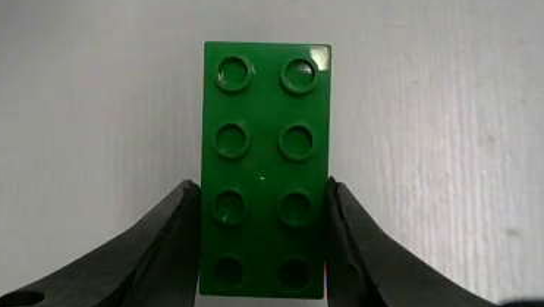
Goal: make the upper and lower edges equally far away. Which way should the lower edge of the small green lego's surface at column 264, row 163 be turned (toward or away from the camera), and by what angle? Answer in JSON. {"turn": "away", "degrees": 1}
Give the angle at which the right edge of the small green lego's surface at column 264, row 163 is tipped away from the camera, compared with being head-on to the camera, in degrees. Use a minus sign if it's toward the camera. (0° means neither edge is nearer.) -3
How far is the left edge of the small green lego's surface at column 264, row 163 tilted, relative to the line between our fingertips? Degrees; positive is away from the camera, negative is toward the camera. 0
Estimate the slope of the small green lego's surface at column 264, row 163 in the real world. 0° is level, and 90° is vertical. 7°
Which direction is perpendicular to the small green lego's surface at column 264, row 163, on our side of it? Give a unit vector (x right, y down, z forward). [-0.03, -0.03, -1.00]
